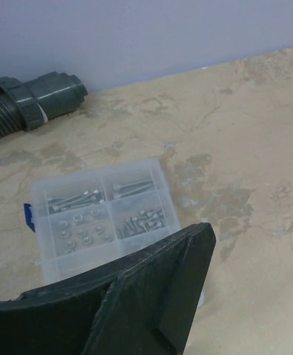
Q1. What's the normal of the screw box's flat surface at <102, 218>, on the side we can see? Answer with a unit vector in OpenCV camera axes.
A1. x=-0.08, y=-0.53, z=-0.84

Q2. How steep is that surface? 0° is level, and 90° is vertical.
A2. 0°

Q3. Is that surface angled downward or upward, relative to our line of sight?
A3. upward

